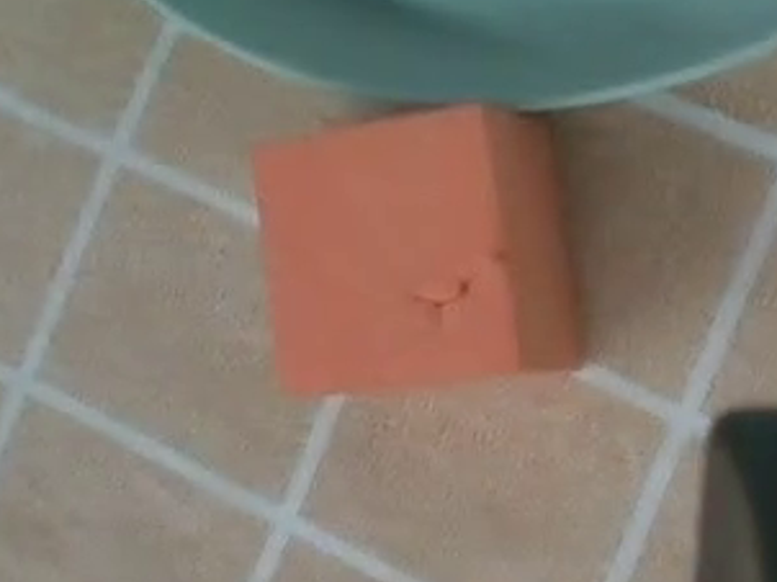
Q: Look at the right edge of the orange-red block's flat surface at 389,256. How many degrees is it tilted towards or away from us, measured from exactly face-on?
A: Towards us by 20 degrees
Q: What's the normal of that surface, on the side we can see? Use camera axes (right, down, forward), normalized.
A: x=-0.34, y=0.03, z=-0.94
